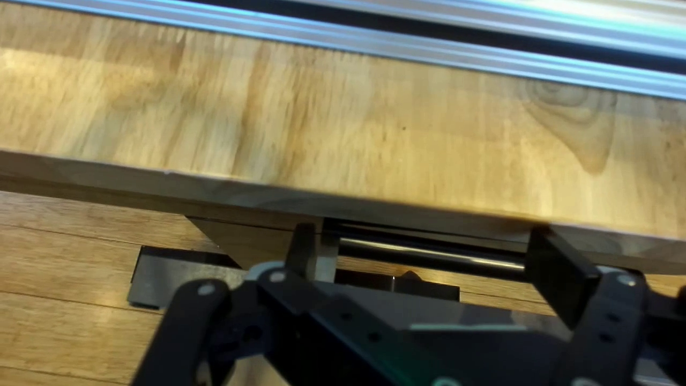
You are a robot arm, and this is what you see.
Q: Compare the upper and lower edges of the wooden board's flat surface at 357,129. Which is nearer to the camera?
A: The lower edge.
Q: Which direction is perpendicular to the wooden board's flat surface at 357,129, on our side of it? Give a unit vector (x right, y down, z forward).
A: (0.05, -0.34, -0.94)
